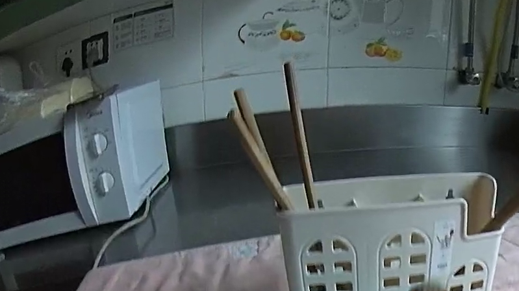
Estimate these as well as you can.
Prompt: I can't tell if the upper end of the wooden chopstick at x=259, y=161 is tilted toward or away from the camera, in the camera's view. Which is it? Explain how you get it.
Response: Ends: upper x=230, y=110; lower x=288, y=211
Axis, lower to upper (right, down, forward): x=-0.46, y=-0.79, z=-0.41
Result: Toward the camera.

